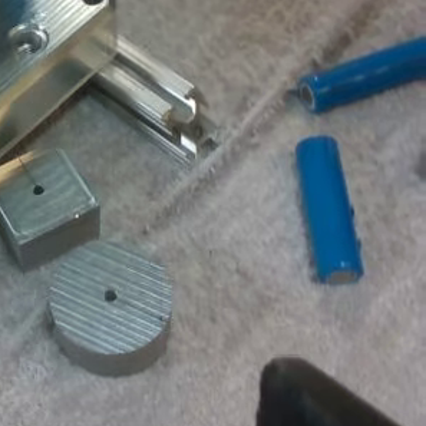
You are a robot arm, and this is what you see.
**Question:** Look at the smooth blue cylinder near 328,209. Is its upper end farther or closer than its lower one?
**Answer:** farther

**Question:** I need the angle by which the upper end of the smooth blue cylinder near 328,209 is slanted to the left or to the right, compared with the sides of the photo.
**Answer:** left by 9°

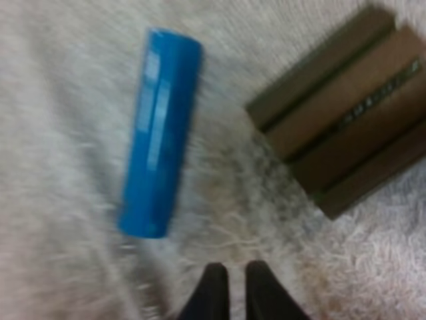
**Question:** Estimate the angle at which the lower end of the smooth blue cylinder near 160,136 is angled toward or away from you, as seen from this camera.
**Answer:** away by 4°

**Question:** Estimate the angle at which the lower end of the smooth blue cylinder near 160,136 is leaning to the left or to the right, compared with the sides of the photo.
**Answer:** left by 10°

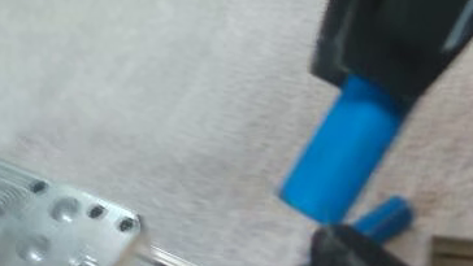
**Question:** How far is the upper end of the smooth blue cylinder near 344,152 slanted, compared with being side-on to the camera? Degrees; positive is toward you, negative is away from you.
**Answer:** 1

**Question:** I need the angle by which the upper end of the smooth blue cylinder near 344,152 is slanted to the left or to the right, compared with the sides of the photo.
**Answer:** right by 35°

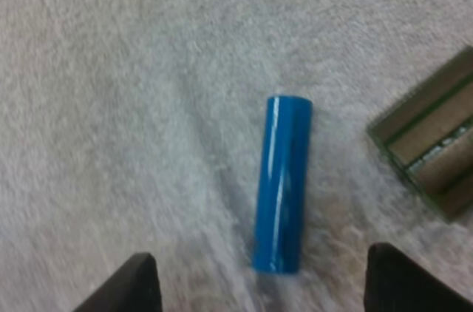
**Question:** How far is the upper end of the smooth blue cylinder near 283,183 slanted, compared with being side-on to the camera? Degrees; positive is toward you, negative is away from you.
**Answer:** -4

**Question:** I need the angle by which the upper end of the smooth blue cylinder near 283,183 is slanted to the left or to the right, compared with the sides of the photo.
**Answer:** right by 6°

